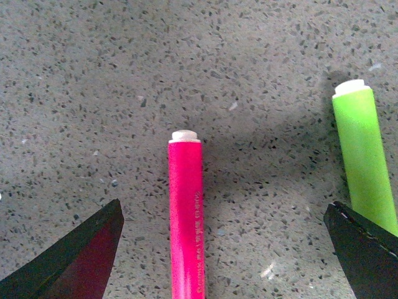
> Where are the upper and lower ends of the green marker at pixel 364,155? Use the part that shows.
352,80 and 377,235
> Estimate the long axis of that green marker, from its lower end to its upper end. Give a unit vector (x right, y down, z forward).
(-0.12, -0.99, 0.07)
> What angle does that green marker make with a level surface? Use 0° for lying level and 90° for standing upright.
1 degree
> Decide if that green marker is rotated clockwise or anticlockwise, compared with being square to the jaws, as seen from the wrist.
anticlockwise
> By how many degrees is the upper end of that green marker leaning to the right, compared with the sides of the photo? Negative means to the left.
-9
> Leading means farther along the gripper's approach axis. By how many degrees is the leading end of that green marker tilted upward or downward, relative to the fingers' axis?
up by 56 degrees
